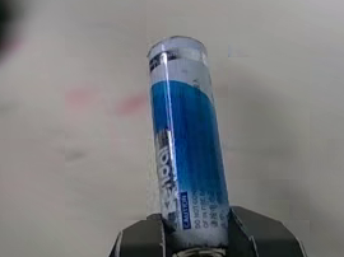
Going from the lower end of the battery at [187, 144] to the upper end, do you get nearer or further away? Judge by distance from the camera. further away
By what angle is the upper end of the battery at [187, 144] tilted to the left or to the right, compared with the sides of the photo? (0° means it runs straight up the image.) 5 degrees left
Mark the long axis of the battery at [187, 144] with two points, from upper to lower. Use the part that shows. [177, 36] and [197, 250]
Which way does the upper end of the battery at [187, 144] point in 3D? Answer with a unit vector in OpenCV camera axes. [-0.07, -0.81, 0.59]
